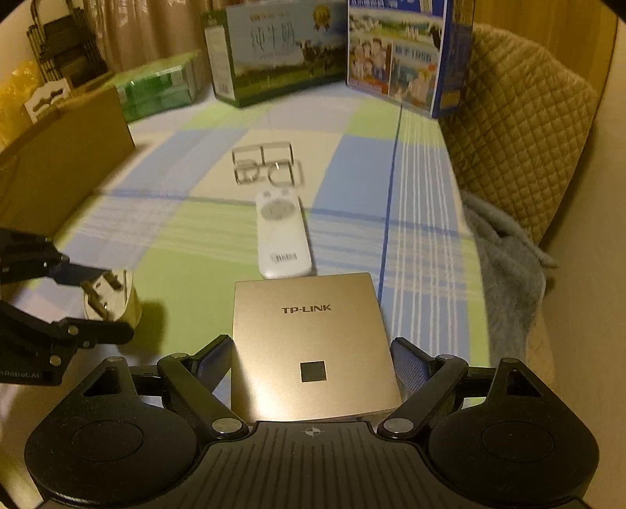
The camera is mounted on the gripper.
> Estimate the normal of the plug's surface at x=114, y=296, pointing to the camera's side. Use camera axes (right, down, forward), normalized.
[0.16, -0.62, -0.77]
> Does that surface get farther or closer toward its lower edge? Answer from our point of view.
closer
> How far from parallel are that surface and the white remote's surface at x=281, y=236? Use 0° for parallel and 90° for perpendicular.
13 degrees
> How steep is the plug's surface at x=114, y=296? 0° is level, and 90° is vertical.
11 degrees
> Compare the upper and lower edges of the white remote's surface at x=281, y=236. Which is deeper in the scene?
the upper edge
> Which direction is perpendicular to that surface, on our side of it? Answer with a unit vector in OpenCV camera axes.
[-0.06, -0.65, -0.76]
